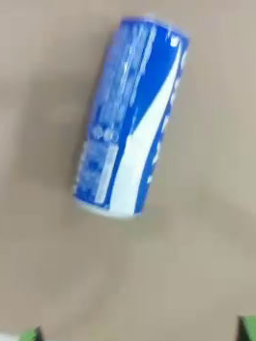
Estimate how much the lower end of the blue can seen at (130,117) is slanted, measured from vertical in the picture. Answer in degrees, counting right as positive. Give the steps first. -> Ends: lower (107,215); upper (153,19)
Result: -13
